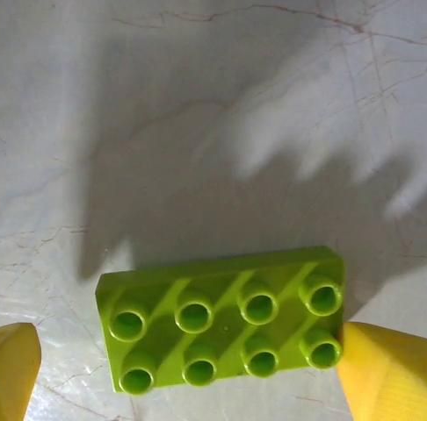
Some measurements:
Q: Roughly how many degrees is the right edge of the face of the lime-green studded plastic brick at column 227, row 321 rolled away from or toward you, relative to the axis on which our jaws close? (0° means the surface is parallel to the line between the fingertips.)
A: 1° away
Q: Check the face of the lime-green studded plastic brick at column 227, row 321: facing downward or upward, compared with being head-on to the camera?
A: Down
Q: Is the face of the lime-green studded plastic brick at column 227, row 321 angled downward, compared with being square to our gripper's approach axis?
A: No
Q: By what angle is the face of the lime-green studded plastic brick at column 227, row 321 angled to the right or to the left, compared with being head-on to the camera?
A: 9° right
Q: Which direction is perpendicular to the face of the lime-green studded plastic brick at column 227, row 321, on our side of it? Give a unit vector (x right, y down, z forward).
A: [0.11, 0.17, -0.98]
